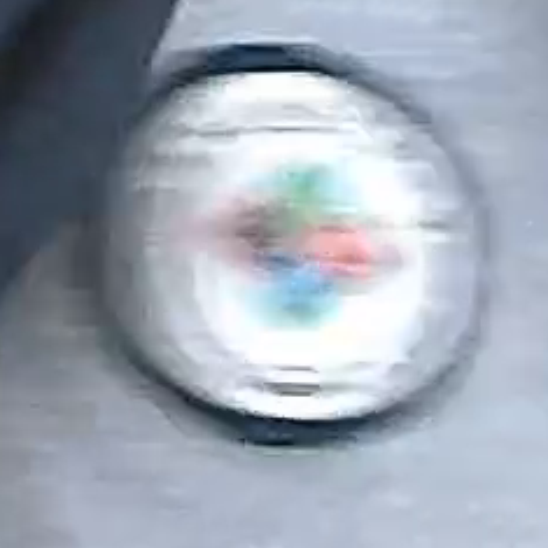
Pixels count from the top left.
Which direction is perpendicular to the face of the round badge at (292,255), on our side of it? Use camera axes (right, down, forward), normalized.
(0.44, -0.05, -0.90)

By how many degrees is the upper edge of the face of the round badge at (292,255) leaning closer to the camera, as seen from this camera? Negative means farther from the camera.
-4

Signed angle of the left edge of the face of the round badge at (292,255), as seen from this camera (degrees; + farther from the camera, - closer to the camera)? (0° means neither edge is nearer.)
-27

